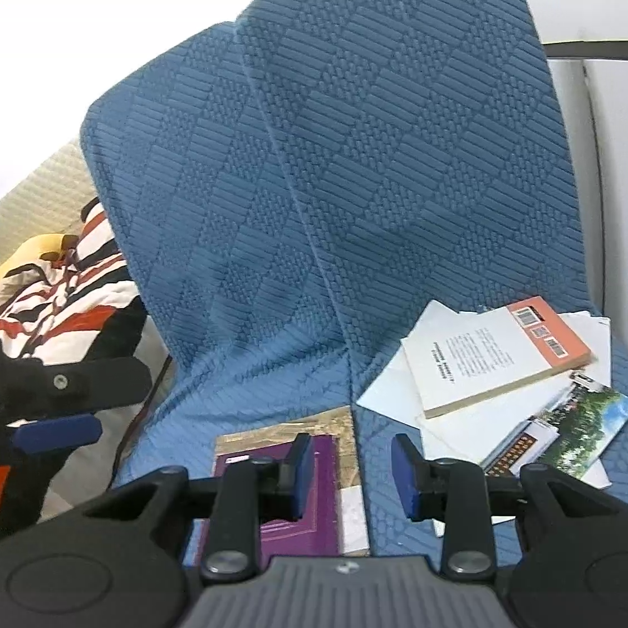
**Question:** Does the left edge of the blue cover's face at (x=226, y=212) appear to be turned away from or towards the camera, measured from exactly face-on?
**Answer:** Away

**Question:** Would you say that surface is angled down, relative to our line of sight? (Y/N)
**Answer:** Y

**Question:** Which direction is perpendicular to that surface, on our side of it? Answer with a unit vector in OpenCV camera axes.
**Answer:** [-0.29, 0.47, -0.83]

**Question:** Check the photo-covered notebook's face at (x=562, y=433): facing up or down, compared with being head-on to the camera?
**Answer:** Up

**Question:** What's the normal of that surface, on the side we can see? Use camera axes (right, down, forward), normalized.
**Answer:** [-0.38, -0.80, -0.45]

